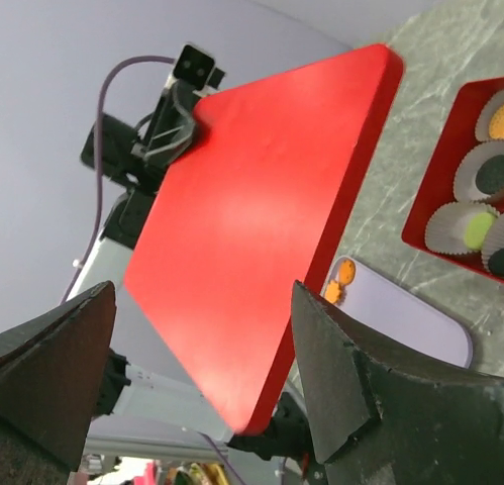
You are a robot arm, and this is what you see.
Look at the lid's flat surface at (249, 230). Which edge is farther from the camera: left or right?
Left

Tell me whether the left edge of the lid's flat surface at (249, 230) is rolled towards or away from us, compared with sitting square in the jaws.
Away

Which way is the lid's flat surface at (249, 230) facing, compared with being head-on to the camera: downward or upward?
Up

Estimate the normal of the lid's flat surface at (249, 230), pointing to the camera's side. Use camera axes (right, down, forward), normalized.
x=-0.80, y=-0.30, z=-0.53

